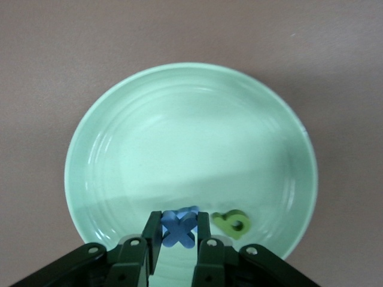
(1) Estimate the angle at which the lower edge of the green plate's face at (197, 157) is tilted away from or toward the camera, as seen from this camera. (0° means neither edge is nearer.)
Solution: 17 deg away from the camera
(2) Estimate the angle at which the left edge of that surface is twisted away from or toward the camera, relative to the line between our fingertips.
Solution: 1 deg away from the camera
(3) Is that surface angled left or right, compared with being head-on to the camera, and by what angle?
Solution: 0 deg
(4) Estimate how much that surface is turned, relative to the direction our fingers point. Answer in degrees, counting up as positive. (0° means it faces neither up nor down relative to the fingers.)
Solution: -9
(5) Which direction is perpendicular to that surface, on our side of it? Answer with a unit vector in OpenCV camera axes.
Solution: x=-0.02, y=0.23, z=-0.97
